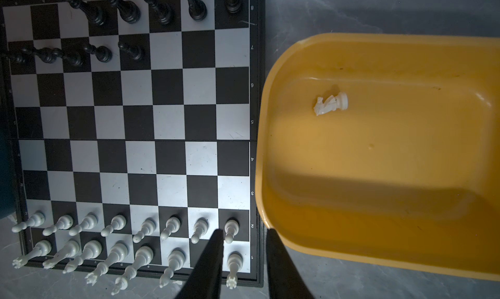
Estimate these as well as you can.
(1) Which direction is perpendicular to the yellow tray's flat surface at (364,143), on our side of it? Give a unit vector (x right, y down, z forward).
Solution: [-0.06, 0.15, -0.99]
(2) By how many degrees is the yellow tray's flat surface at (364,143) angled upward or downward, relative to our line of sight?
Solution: downward by 8 deg
